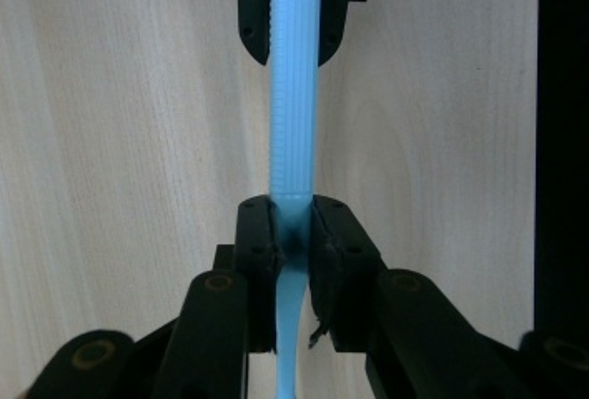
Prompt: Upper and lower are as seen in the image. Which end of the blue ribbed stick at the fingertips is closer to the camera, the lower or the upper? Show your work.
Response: Ends: upper x=295, y=0; lower x=287, y=398
Axis, lower to upper (right, down, forward): [0.02, -0.96, -0.28]
Result: the upper end

